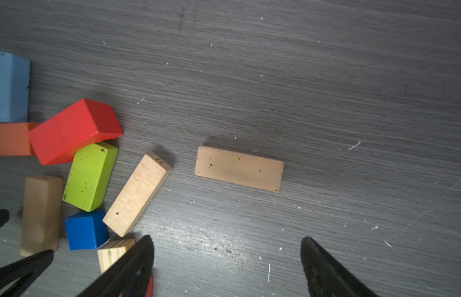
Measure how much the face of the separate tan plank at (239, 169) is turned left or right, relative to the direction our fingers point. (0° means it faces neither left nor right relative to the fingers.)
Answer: Left by 7°.
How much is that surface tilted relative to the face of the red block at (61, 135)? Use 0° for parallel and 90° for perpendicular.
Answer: 3°.
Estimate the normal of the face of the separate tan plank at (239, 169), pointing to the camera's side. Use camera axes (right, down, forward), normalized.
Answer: [-0.09, 0.06, -0.99]
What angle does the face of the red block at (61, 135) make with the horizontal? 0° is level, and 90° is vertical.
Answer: 2°.
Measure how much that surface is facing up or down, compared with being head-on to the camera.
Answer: Down by 5°.
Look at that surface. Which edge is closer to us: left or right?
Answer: Right.
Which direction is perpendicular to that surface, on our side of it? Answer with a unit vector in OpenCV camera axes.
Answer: [-0.08, 0.11, -0.99]
